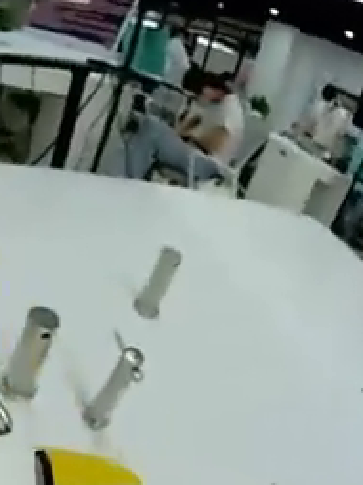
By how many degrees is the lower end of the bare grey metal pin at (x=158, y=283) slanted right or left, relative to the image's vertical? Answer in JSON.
{"direction": "left", "degrees": 27}

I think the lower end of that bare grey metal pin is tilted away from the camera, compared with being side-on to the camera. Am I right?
yes

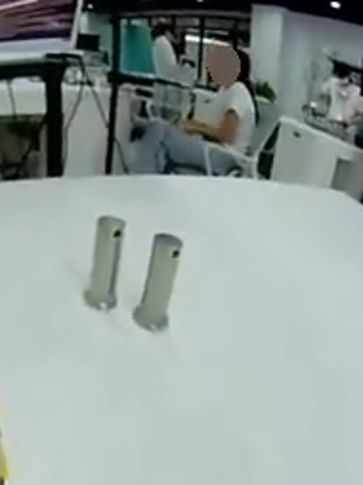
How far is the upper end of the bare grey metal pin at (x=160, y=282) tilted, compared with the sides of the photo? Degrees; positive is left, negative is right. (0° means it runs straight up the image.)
-13

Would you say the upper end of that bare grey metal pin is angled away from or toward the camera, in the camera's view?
toward

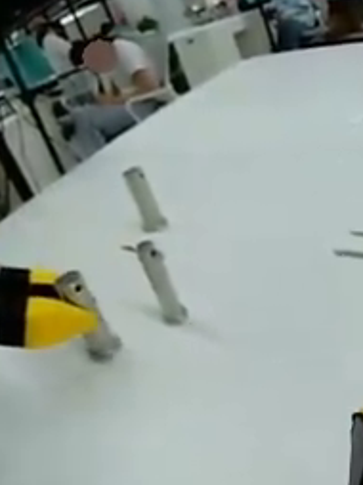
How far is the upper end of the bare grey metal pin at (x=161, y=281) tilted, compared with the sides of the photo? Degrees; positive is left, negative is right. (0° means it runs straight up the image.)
23

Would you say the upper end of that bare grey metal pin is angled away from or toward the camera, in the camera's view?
toward

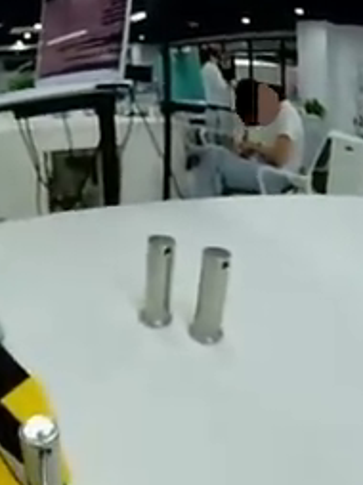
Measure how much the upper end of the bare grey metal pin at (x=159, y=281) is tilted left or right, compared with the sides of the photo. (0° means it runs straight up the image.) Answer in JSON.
{"direction": "right", "degrees": 5}

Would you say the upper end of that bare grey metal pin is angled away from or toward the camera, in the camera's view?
toward

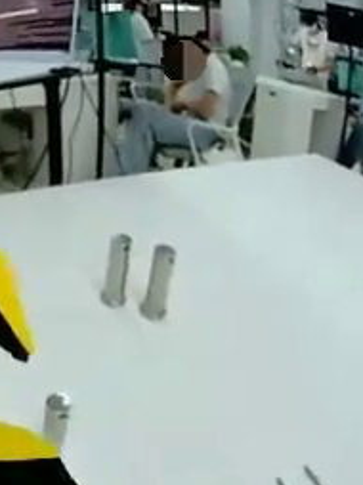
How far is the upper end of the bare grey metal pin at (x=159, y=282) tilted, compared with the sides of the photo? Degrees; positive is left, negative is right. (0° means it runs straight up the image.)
-12

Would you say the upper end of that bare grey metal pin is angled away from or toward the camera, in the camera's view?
toward

